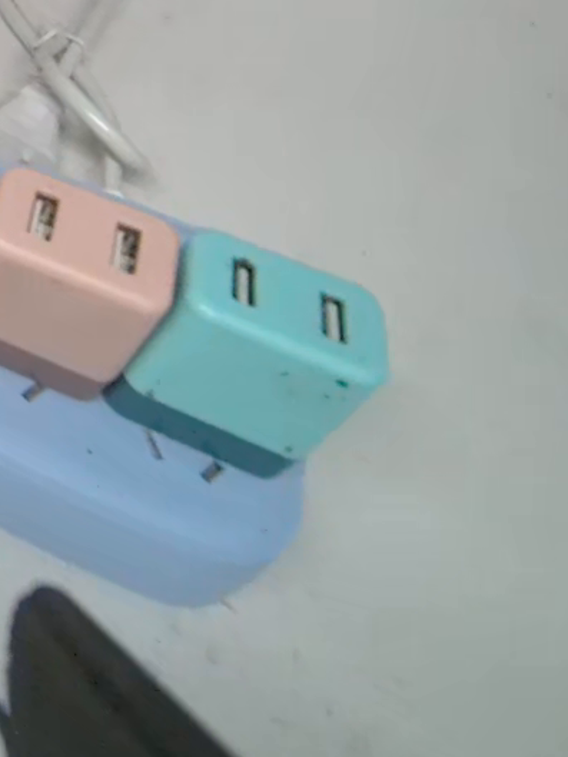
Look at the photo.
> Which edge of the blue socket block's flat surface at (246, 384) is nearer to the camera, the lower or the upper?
Upper
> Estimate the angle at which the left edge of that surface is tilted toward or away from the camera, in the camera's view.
Away by 5°
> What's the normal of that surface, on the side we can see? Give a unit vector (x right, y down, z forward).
x=-0.04, y=0.77, z=-0.64
